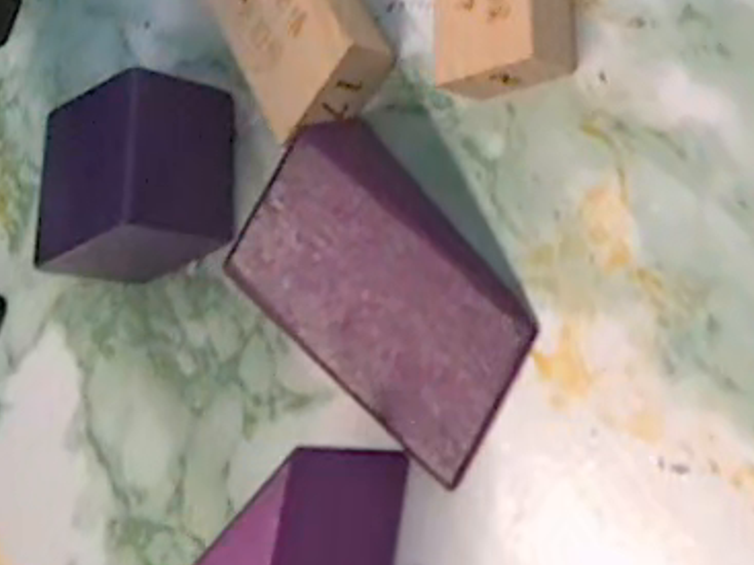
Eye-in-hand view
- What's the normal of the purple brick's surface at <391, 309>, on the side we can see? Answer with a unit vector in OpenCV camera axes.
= (-0.40, 0.09, -0.91)
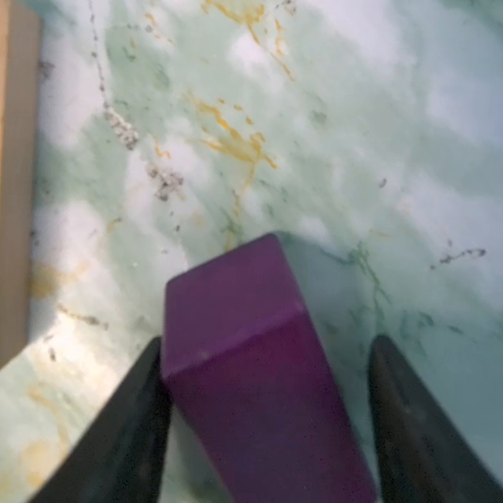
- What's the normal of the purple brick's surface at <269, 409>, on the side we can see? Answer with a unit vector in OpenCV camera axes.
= (0.15, 0.48, -0.87)
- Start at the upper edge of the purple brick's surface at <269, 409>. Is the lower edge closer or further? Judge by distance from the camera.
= Further
